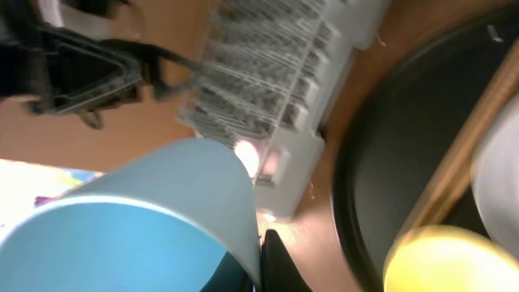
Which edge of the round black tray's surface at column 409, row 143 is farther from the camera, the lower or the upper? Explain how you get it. Normal (right, down, forward): x=-0.81, y=-0.19, z=-0.55
Result: upper
